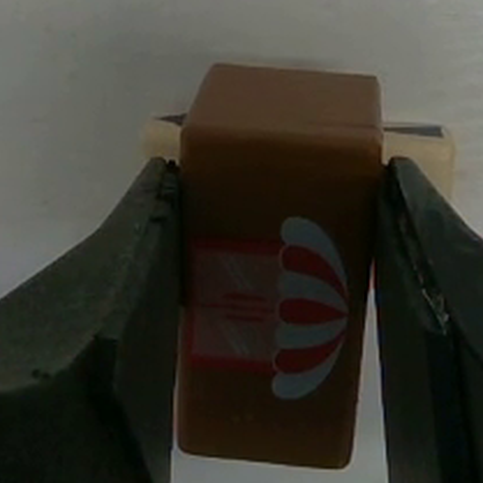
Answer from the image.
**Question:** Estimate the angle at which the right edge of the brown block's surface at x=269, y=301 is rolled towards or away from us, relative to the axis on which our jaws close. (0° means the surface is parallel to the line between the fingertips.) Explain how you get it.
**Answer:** Normal (right, down, forward): [-0.14, 0.45, -0.88]
Line between the fingertips: [1.00, 0.00, -0.05]
Result: Towards by 5°

